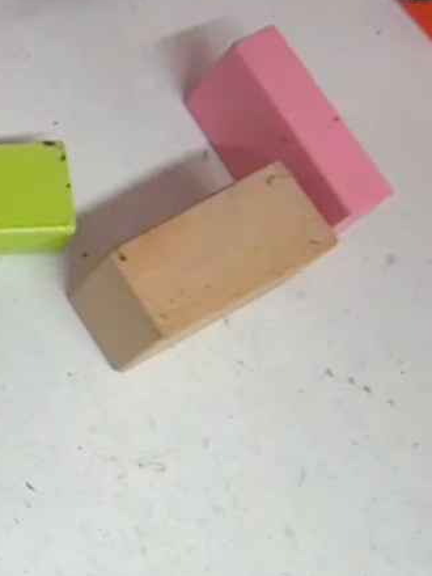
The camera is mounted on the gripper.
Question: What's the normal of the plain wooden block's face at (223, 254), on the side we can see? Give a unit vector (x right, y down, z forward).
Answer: (0.47, -0.37, -0.80)

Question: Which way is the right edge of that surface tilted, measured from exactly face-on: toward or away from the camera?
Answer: away from the camera

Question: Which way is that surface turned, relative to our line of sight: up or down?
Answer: up

